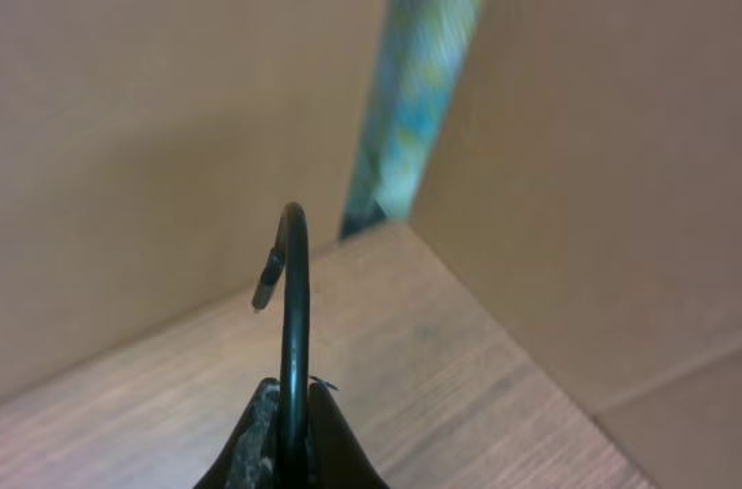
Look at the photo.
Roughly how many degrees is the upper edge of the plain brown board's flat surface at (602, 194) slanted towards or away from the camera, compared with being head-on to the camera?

22 degrees towards

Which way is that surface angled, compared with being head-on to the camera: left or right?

left

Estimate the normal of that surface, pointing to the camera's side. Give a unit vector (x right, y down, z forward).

x=-0.79, y=0.38, z=-0.49

